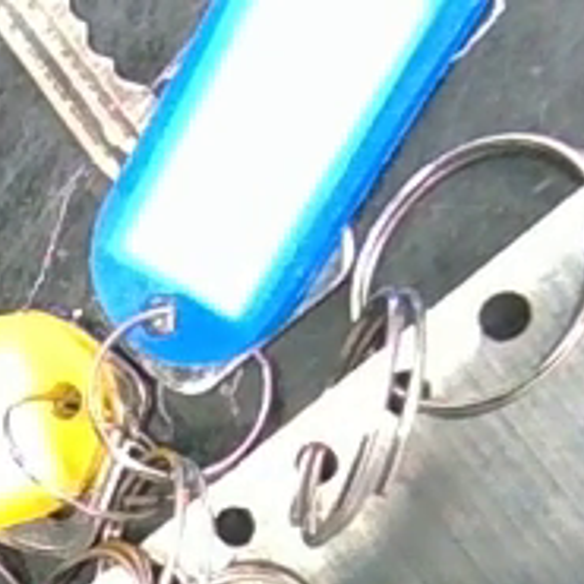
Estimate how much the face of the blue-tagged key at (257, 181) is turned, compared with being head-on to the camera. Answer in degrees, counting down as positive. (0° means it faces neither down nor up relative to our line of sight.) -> -8
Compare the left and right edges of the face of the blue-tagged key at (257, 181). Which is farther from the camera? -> left
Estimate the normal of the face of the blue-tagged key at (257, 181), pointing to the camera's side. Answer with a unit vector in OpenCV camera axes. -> (-0.28, -0.07, -0.96)
